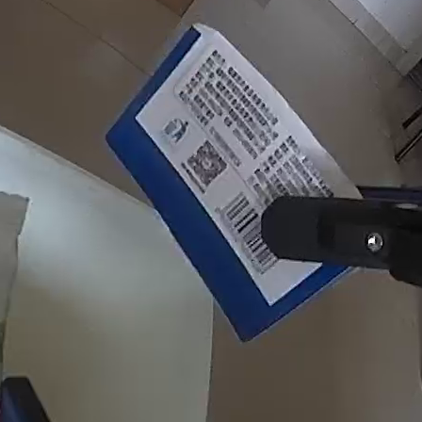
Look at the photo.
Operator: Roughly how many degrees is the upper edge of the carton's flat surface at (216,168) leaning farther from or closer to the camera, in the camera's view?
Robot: 2° closer to the camera
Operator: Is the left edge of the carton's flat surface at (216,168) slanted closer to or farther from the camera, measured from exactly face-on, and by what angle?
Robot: 16° farther from the camera
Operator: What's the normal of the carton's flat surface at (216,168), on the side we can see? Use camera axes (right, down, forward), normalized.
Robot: (-0.28, 0.10, -0.95)
